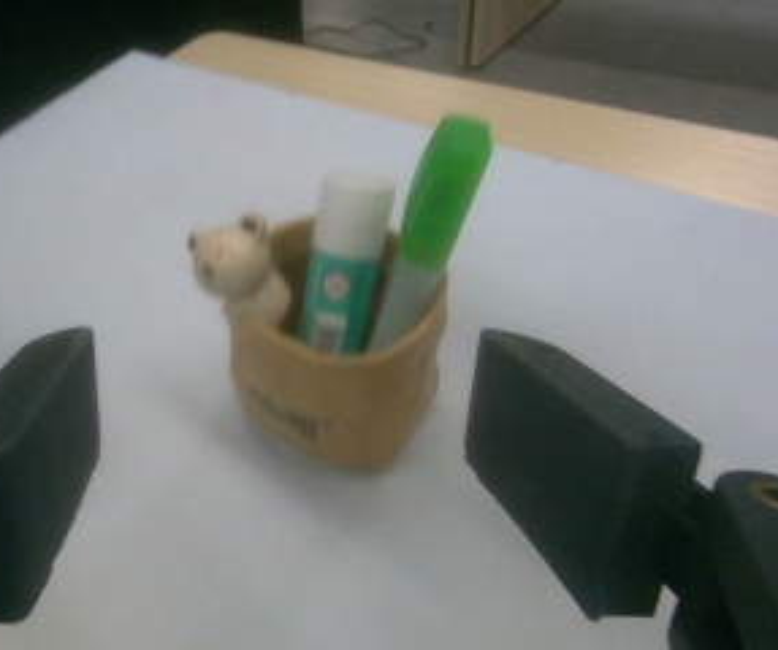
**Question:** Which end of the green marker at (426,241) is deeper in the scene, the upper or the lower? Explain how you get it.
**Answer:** Ends: lower (387,354); upper (469,118)
Axis, upper to lower (right, down, forward): [-0.27, 0.83, 0.49]
Result: The lower end

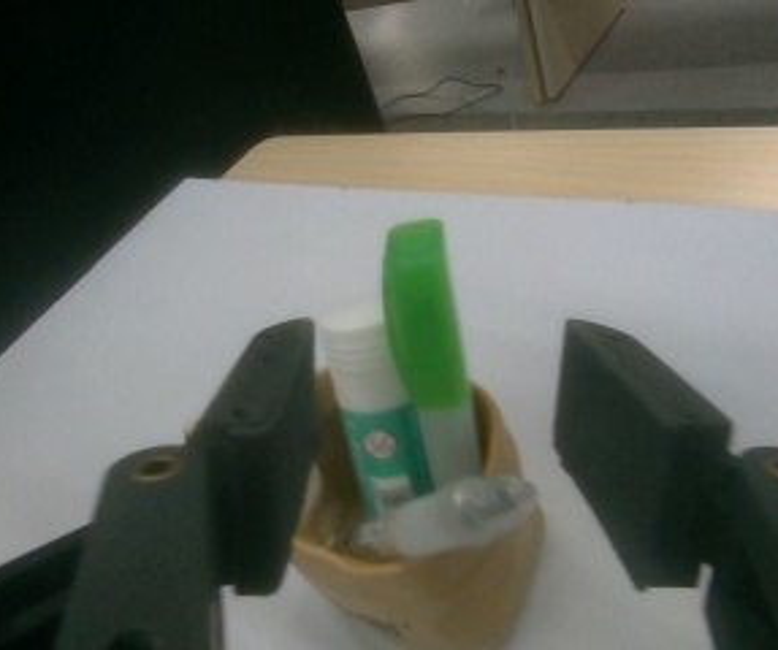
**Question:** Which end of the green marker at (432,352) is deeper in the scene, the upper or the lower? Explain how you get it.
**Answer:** Ends: lower (460,483); upper (404,224)
Axis, upper to lower (right, down, forward): [0.22, 0.87, 0.44]
Result: The lower end

